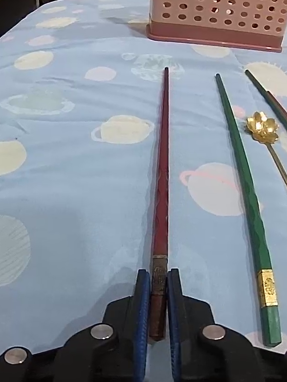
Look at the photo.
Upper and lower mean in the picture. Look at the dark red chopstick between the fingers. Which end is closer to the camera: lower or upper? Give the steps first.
Ends: lower (156, 340); upper (166, 67)
Axis, upper to lower (right, down, forward): (-0.07, 0.76, -0.64)
Result: Lower

